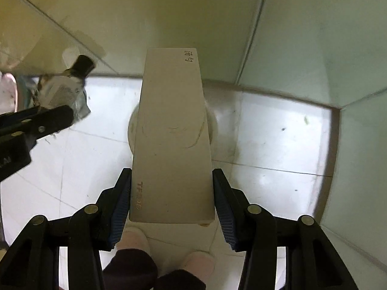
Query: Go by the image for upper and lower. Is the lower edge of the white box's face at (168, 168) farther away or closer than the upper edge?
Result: closer
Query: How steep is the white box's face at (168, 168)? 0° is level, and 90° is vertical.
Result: 20°
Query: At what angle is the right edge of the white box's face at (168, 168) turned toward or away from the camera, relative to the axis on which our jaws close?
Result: 2° toward the camera
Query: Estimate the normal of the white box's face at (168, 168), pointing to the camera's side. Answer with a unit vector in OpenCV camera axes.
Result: x=0.08, y=-0.33, z=-0.94
